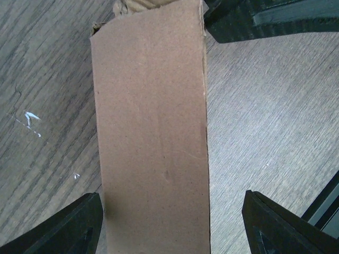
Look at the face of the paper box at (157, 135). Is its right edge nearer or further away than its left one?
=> nearer
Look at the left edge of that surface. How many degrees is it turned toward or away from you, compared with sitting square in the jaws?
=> 24 degrees away from me
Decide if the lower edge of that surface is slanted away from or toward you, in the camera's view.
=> away from me
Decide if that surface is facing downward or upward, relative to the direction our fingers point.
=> upward
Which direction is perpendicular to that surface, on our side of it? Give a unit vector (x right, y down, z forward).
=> x=-0.42, y=0.12, z=-0.90
